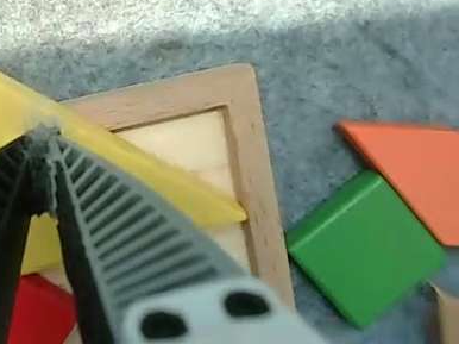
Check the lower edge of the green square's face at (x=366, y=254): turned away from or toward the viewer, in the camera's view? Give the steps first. Normal (right, down, forward): (0.27, 0.28, -0.92)
Result: away from the viewer
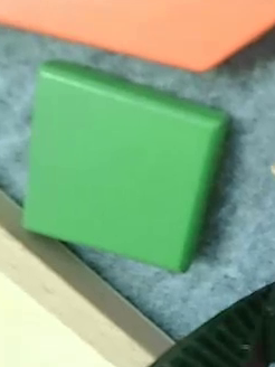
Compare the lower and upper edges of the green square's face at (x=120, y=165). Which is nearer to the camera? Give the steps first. Normal (right, down, forward): (-0.37, 0.35, -0.86)
Result: the upper edge
